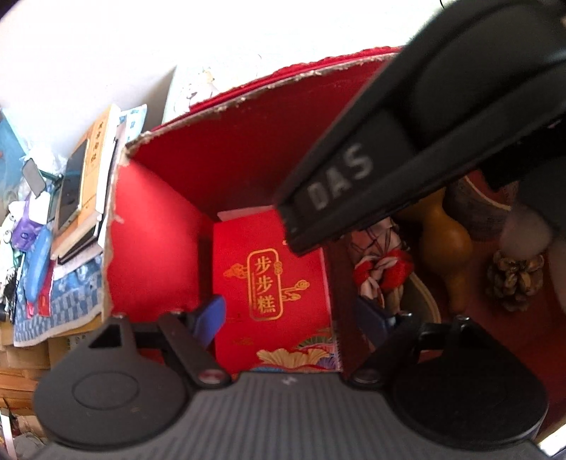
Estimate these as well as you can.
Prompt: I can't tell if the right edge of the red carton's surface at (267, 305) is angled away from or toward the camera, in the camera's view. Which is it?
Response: toward

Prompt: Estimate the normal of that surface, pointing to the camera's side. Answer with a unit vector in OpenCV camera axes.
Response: x=-0.28, y=-0.35, z=-0.89

